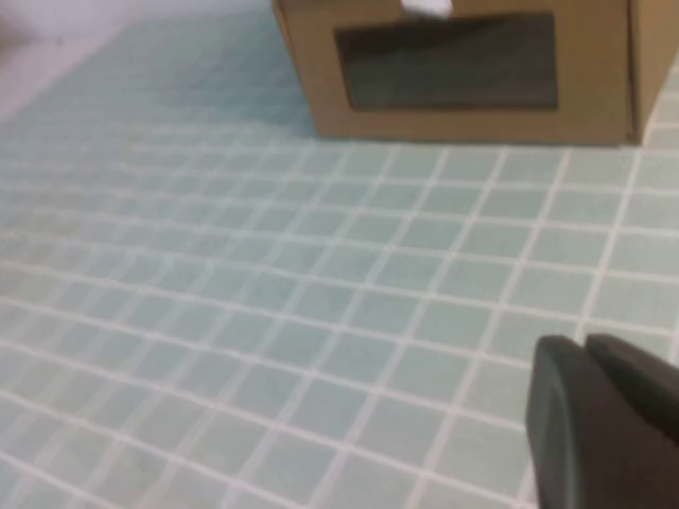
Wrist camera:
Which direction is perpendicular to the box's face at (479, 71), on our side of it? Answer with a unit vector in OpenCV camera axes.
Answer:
x=-0.45, y=0.72, z=-0.53
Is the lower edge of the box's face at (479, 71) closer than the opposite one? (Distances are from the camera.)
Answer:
no
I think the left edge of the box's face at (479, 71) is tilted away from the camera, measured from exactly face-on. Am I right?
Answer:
yes
